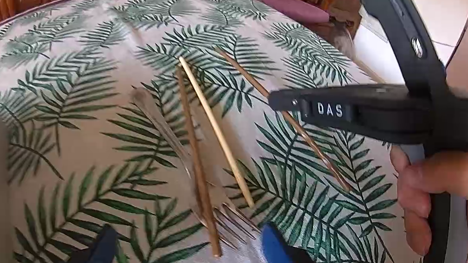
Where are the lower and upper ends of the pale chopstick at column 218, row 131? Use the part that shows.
column 252, row 207 and column 180, row 56
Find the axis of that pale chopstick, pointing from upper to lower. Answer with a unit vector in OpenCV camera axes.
[0.38, 0.74, -0.55]
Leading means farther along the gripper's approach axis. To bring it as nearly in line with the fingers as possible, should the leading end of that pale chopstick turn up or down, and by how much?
turn it down by 42°
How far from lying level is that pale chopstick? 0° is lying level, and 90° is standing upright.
2°
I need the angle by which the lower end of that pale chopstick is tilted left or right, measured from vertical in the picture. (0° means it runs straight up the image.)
right by 25°
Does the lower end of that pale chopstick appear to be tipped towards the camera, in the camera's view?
yes
